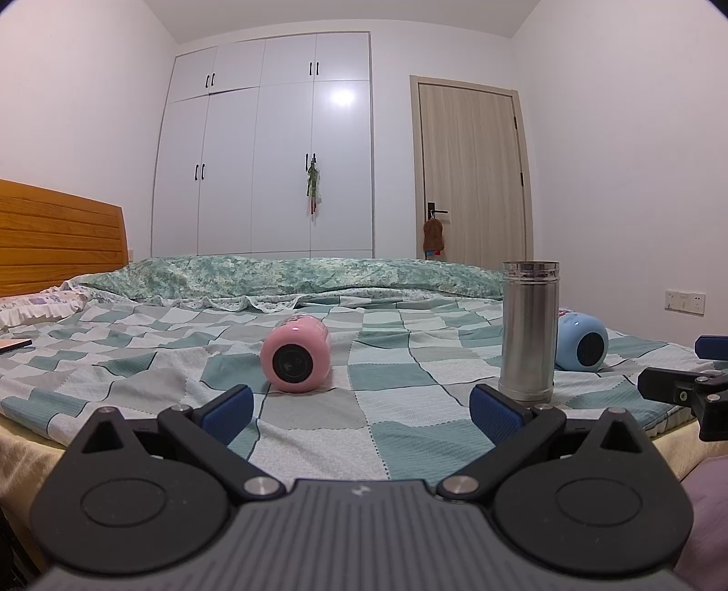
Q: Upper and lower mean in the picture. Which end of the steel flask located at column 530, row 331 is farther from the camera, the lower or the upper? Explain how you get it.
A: Ends: upper column 533, row 261; lower column 522, row 402
Axis, lower to upper (right, down, forward): [0.00, -1.00, -0.08]
Result: lower
